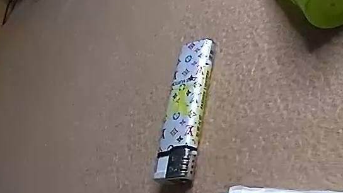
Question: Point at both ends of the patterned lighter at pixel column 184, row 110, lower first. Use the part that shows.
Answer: column 174, row 184 and column 198, row 37

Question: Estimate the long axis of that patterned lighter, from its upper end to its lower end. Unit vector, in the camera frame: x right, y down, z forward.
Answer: [-0.15, 0.88, -0.45]

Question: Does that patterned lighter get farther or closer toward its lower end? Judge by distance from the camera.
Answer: Closer.

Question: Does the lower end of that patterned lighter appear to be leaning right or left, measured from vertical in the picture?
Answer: Left.

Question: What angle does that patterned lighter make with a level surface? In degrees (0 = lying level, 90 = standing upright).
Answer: 1°.

